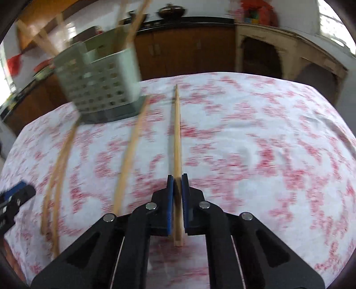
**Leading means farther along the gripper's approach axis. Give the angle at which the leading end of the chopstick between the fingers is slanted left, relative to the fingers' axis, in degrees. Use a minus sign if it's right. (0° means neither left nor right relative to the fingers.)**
0

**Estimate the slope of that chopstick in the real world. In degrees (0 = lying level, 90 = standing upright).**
0 degrees

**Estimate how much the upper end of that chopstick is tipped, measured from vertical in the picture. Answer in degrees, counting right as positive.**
0

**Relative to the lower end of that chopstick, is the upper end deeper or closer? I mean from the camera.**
deeper

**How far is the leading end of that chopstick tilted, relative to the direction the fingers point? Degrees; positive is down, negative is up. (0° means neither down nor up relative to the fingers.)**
-35

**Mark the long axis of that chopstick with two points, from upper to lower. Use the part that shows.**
[177, 84] and [178, 246]

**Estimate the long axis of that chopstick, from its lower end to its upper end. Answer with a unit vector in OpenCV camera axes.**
x=-0.01, y=-0.76, z=0.65

